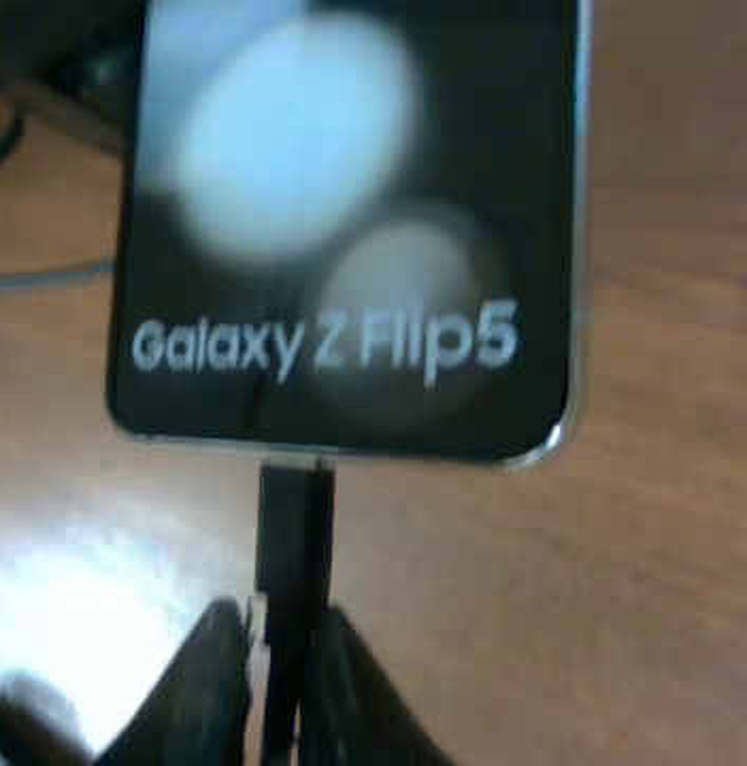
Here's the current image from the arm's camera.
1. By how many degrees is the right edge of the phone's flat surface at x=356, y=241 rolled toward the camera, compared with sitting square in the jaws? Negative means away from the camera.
30
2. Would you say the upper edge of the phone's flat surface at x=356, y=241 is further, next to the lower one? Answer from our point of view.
Yes.
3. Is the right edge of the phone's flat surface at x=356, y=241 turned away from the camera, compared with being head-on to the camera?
No.
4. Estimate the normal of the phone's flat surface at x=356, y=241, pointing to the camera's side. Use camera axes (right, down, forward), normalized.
[-0.39, -0.15, -0.91]
